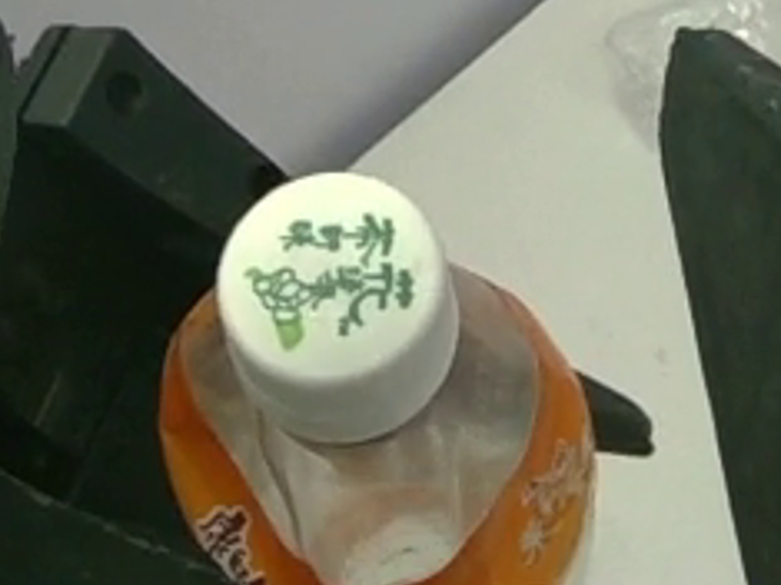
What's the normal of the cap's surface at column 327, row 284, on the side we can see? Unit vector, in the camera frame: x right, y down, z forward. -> (-0.09, -0.30, -0.95)
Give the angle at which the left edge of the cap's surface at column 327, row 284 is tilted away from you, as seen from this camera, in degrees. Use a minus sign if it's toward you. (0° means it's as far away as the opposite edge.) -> 8
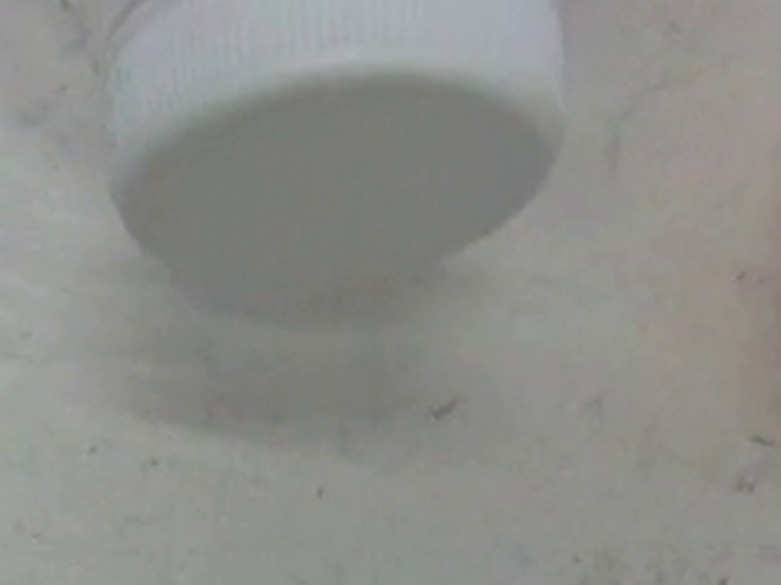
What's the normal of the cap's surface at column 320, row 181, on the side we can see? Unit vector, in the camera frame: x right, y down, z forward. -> (0.11, 0.89, -0.44)
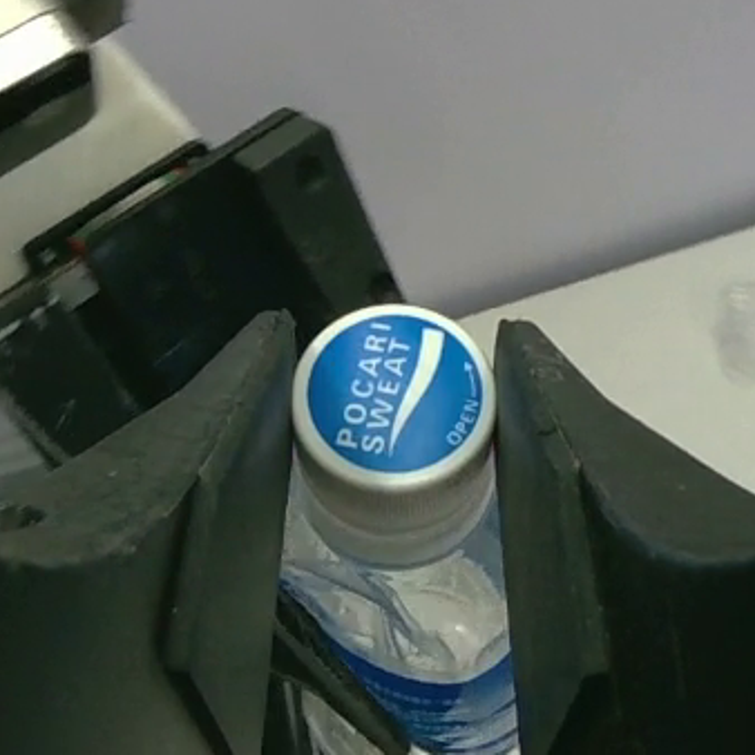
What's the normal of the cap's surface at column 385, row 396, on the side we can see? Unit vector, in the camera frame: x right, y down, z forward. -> (-0.18, -0.30, -0.94)
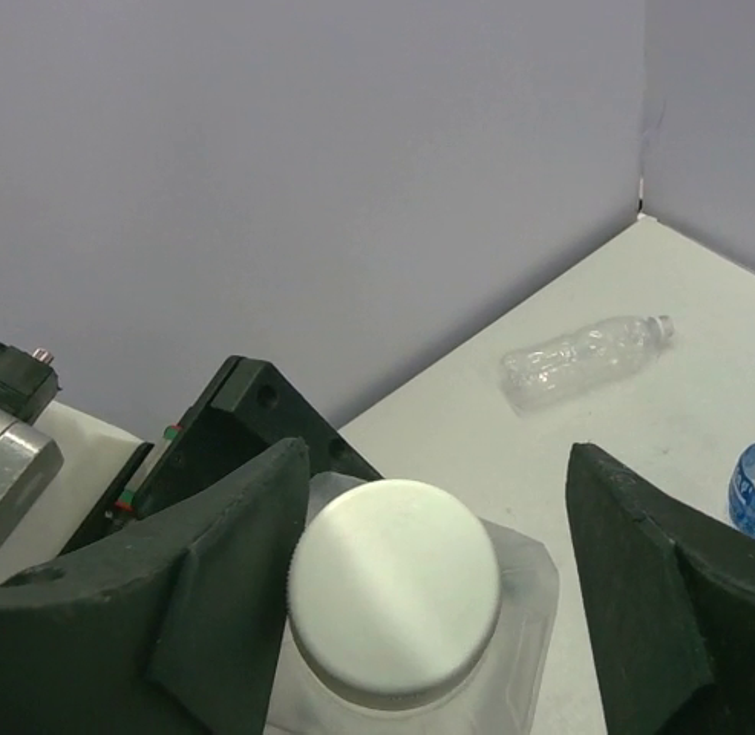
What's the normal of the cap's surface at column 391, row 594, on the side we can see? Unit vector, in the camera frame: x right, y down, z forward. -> (0.01, -0.59, -0.81)
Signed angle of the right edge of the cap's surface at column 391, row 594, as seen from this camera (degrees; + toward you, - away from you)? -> -1
